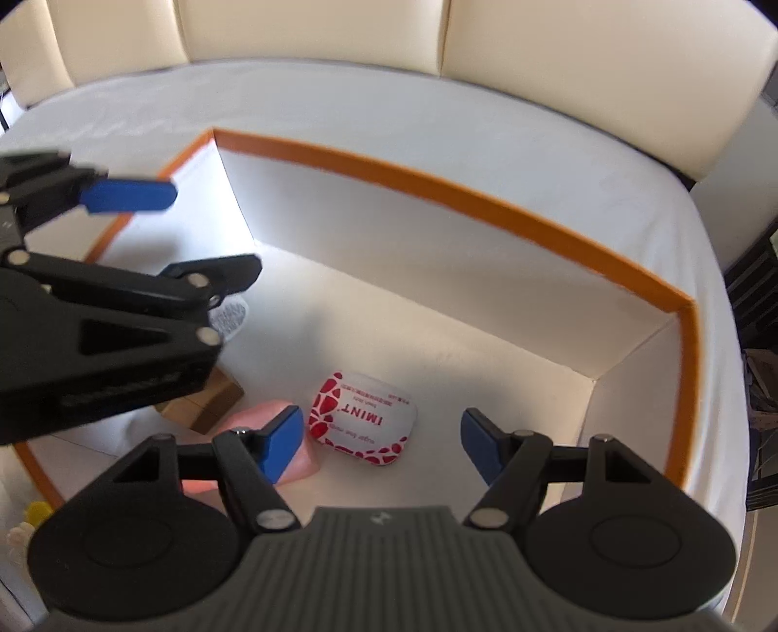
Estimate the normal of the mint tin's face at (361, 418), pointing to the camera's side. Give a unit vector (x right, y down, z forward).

[0.10, -0.51, -0.85]

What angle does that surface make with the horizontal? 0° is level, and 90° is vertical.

4°

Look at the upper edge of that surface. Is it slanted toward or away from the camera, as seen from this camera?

Away from the camera

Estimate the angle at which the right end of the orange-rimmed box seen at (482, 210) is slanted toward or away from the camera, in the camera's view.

10° toward the camera

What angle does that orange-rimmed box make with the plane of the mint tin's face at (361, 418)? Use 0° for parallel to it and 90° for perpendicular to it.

3°

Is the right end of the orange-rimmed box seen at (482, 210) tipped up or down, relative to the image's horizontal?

Down

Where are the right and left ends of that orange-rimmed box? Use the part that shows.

(761, 367) and (169, 128)

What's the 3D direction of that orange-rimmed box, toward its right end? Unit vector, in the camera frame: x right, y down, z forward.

[0.90, 0.40, -0.20]

